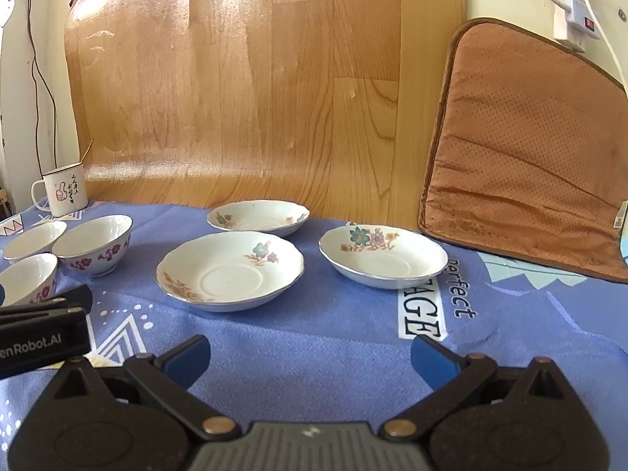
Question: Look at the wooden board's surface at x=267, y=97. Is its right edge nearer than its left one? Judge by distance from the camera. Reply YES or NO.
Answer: YES

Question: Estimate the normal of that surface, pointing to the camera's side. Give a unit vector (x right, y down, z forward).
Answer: [-0.24, 0.41, -0.88]

